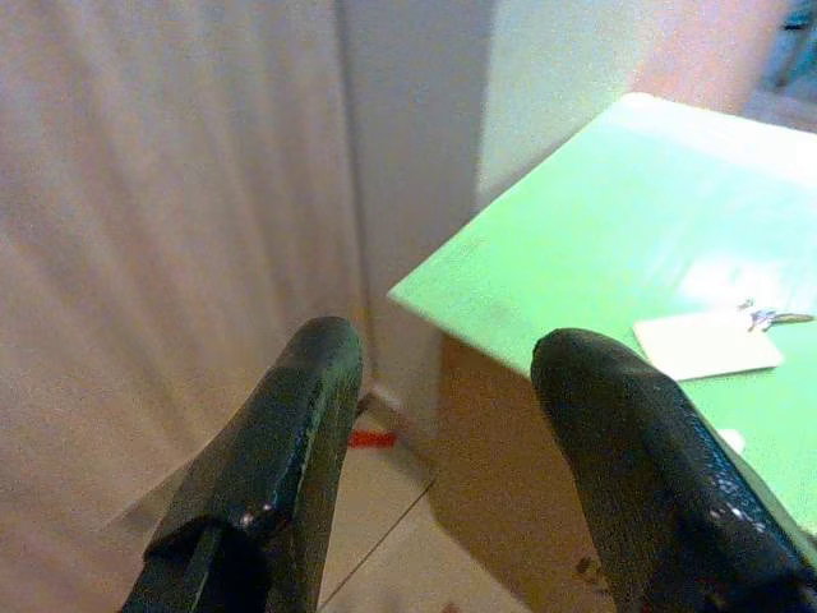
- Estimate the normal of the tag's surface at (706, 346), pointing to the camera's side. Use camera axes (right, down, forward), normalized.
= [-0.05, -0.71, -0.70]
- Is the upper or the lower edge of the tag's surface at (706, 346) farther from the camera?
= upper
